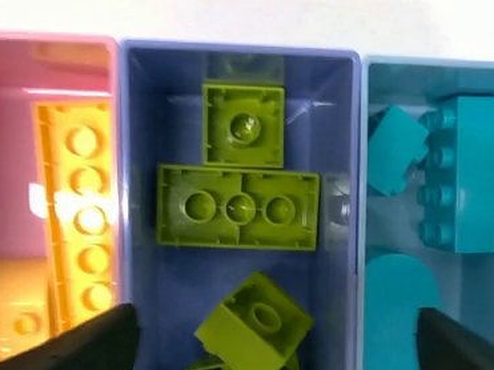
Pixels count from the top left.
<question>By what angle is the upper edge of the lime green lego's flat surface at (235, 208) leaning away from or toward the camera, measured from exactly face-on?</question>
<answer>1 deg away from the camera</answer>
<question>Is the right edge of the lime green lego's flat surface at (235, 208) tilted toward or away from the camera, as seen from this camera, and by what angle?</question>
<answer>0 deg</answer>
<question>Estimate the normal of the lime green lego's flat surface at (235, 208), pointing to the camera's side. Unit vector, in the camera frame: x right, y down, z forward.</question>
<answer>(0.02, -0.07, -1.00)</answer>
